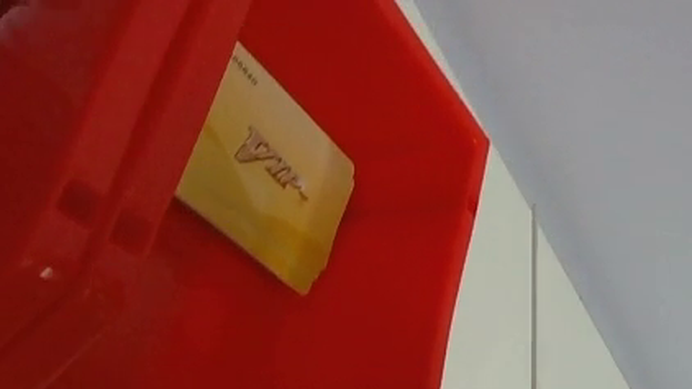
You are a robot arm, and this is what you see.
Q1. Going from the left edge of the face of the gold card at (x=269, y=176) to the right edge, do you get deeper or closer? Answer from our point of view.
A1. Deeper.

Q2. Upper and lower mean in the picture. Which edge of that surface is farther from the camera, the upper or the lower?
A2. The upper edge.

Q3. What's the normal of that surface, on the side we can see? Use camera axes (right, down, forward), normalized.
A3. x=0.72, y=-0.15, z=-0.68

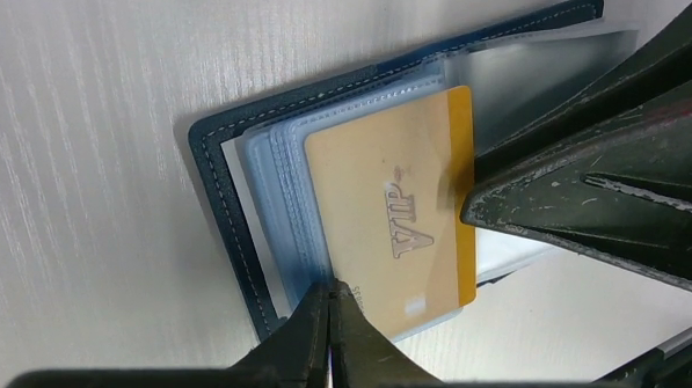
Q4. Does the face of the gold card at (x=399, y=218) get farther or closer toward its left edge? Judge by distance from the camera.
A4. Closer.

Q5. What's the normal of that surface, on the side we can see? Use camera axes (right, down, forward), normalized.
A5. x=0.42, y=0.27, z=-0.87

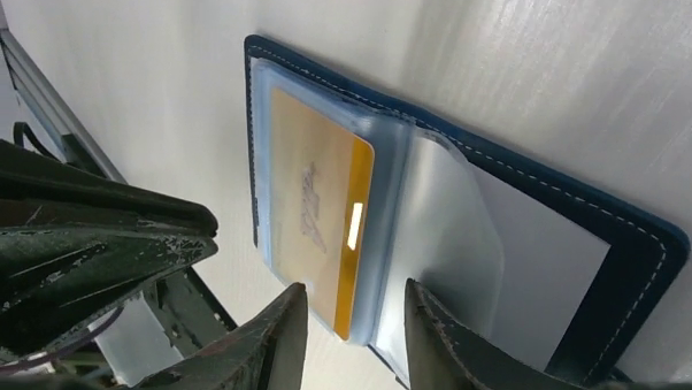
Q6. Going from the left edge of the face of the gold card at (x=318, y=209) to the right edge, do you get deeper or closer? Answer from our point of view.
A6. Closer.

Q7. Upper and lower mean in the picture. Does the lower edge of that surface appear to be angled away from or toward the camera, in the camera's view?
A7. Away from the camera.

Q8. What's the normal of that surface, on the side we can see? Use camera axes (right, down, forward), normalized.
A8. x=-0.78, y=0.24, z=-0.57

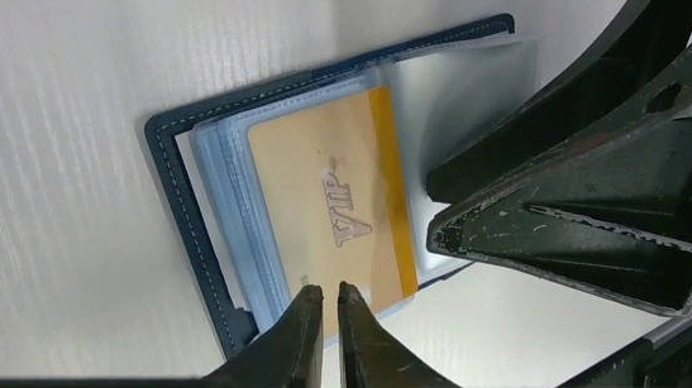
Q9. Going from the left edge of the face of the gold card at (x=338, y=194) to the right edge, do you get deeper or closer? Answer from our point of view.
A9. Deeper.

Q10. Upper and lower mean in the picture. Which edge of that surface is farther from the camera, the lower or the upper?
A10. The lower edge.

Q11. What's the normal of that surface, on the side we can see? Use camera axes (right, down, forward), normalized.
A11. x=0.49, y=0.20, z=-0.85

